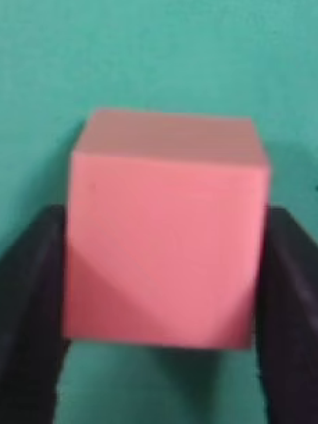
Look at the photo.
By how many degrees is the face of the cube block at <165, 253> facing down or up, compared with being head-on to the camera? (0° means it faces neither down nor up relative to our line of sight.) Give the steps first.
Normal (right, down, forward): [0.00, 0.28, -0.96]
Result: 20 deg down
